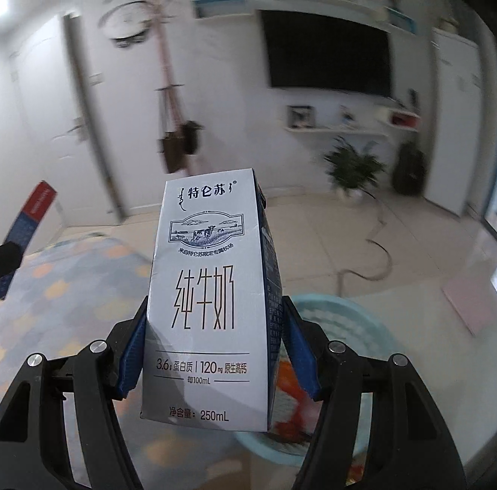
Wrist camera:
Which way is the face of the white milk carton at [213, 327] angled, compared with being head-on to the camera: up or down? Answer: Up
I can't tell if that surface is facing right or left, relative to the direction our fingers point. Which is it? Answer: Left
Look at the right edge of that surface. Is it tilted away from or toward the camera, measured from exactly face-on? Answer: Toward
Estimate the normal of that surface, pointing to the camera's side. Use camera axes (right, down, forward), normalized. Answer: [-0.09, -0.48, -0.87]
